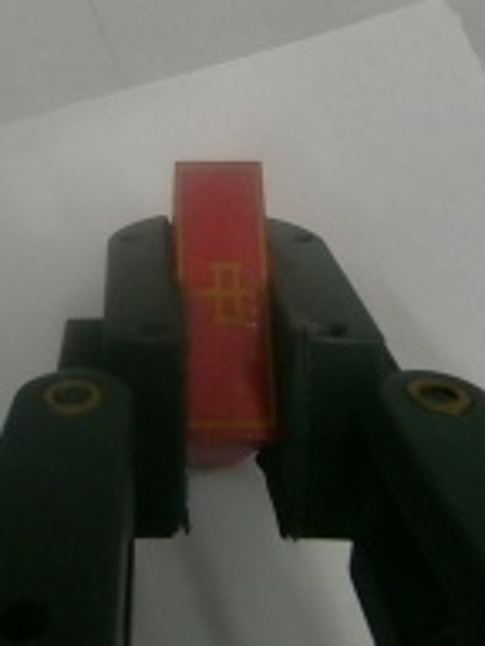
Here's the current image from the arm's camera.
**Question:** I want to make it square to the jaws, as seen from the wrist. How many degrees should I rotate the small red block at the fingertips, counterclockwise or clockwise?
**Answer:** turn it 1 degree clockwise

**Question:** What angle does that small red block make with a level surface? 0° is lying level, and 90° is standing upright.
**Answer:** 4 degrees

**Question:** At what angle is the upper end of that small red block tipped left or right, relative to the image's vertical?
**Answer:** 4 degrees left

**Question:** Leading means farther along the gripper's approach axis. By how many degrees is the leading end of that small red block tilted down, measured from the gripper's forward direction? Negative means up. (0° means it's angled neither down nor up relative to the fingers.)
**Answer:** -47

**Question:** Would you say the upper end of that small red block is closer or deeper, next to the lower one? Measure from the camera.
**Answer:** deeper

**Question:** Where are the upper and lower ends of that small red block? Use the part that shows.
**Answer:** 214,161 and 233,465

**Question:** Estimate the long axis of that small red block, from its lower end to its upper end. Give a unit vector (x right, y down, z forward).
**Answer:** (-0.06, -0.95, 0.31)

